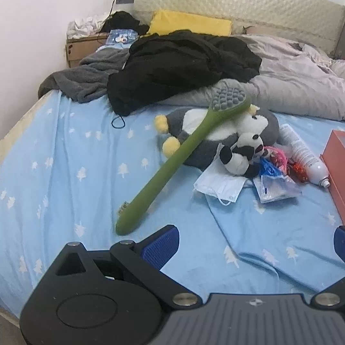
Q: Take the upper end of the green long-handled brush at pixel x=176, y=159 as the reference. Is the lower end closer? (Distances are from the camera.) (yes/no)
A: Yes.
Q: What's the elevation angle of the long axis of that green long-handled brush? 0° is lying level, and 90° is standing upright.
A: 17°.
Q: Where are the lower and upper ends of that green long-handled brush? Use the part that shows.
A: x=117, y=234 and x=241, y=89
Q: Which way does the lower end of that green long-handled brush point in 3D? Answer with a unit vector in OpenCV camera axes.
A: (-0.61, 0.72, -0.33)
